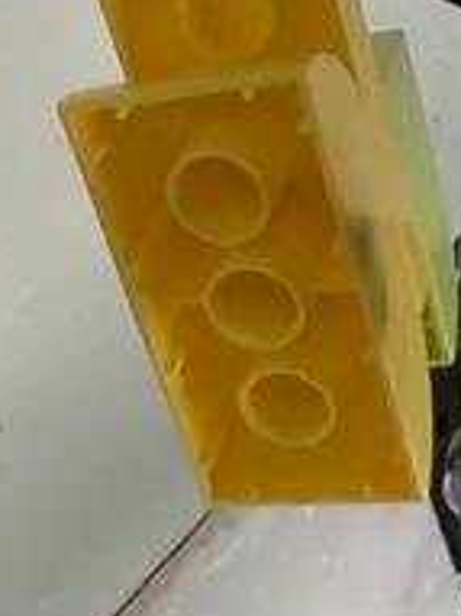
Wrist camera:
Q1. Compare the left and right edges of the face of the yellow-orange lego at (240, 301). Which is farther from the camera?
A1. left

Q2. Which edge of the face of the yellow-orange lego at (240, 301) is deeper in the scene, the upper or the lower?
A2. lower

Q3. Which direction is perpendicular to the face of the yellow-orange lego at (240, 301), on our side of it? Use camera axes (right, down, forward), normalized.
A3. x=-0.25, y=0.54, z=-0.80

